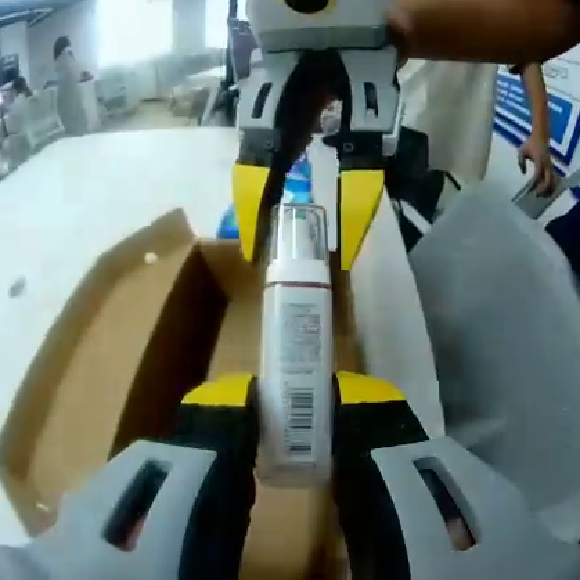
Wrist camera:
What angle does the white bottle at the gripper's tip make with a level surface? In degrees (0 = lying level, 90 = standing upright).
19 degrees
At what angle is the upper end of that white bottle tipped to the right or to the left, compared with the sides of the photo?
0 degrees
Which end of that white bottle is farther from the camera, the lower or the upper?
upper
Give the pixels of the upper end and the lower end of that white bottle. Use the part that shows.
(298, 205) and (297, 486)
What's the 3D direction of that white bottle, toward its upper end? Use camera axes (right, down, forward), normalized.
(0.01, -0.92, 0.38)
